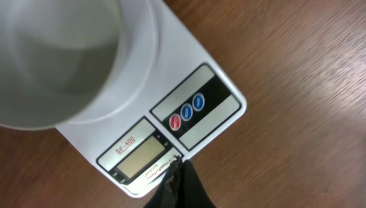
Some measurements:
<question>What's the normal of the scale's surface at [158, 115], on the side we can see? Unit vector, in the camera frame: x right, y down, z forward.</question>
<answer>[0.02, 0.20, -0.98]</answer>
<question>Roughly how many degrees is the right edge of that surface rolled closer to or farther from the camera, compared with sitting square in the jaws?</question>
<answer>2° farther from the camera</answer>
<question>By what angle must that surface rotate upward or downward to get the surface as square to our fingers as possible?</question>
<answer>turn it 14° downward</answer>
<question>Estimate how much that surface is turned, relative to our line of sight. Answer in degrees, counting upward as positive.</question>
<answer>-15</answer>
